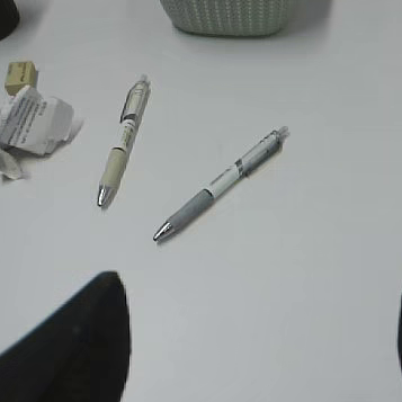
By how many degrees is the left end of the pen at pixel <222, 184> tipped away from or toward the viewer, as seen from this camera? toward by 24 degrees
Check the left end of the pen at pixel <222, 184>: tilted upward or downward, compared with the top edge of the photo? down
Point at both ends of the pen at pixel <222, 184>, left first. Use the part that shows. <155, 240> and <288, 129>
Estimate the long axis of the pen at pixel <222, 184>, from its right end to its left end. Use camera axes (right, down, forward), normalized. x=-0.72, y=0.60, z=-0.35
